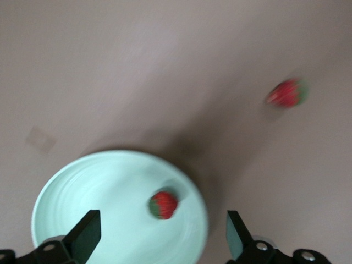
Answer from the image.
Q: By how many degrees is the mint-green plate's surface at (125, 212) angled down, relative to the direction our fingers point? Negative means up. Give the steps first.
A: Normal (right, down, forward): [0.05, 0.20, -0.98]
Fingers: [0.01, -0.08, 1.00]
Result: 7
